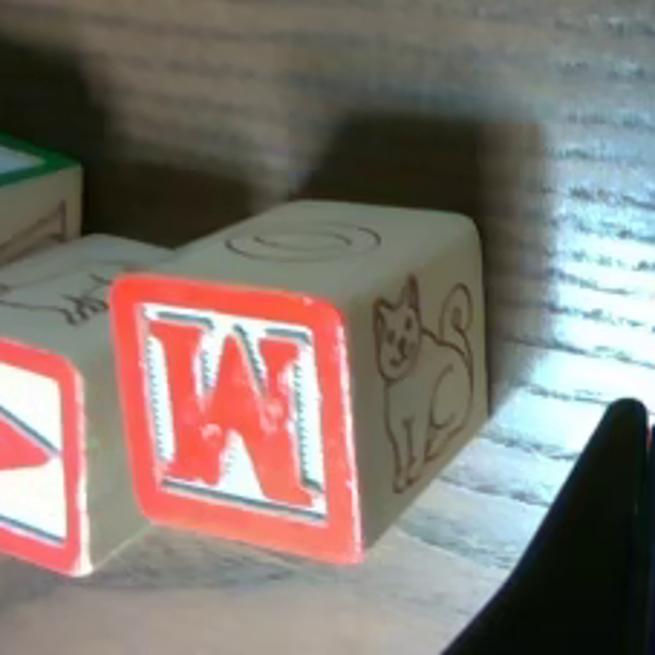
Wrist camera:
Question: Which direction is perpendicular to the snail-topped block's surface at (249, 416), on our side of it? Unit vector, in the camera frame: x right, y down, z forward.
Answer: [-0.56, 0.33, -0.76]

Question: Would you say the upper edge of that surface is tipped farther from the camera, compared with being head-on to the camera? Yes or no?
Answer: no

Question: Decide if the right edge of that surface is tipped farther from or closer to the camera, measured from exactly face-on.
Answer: closer to the camera

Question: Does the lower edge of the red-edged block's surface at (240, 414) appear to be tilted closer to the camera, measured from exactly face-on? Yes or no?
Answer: no

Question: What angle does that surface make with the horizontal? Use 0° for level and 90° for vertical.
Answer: 2°

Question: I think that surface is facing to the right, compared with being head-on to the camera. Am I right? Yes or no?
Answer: no

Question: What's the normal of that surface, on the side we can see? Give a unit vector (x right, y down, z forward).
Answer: [-0.56, 0.33, -0.76]

